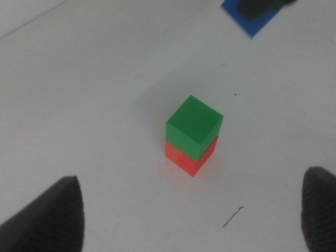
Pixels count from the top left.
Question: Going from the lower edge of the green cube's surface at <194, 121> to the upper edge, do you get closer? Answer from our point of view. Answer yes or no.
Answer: No.

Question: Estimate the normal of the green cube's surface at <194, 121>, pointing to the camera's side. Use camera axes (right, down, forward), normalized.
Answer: (-0.03, -0.42, -0.91)

